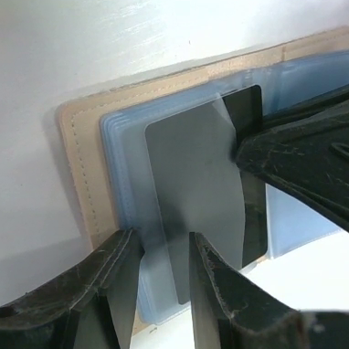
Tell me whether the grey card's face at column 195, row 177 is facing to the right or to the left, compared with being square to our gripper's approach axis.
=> Right.
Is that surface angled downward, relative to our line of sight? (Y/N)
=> Y
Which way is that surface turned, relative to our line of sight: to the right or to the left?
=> Right.
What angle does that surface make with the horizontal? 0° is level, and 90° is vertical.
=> 5 degrees.
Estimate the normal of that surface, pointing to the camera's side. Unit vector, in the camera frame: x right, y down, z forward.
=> (0.49, 0.27, -0.83)
